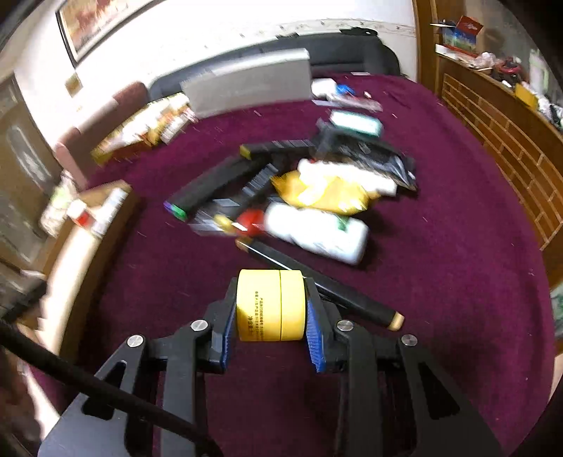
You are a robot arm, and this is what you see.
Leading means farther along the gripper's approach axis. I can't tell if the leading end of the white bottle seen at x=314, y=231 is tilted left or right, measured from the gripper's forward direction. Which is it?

left

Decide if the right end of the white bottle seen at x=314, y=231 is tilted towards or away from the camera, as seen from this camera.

towards

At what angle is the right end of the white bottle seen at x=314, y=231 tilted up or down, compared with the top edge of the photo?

down by 17 deg

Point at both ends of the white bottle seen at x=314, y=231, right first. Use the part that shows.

x=366, y=247 and x=262, y=216

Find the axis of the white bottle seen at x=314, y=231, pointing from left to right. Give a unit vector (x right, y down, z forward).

[0.84, 0.26, -0.47]

